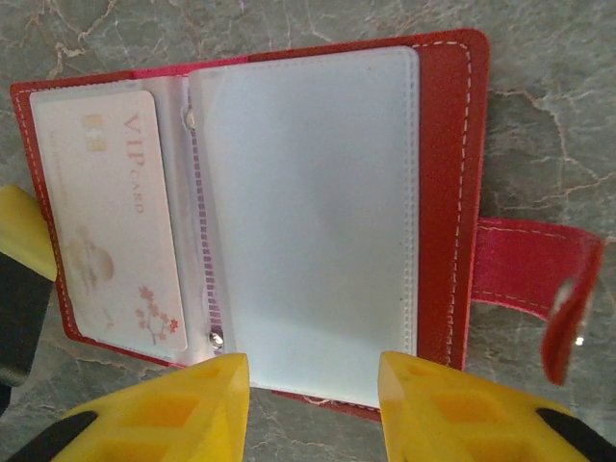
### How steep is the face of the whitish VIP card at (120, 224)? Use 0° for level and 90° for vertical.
1°.

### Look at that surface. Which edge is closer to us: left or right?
Right.

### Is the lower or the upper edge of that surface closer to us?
Upper.

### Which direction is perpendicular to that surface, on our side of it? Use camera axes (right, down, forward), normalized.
[-0.40, 0.25, -0.88]

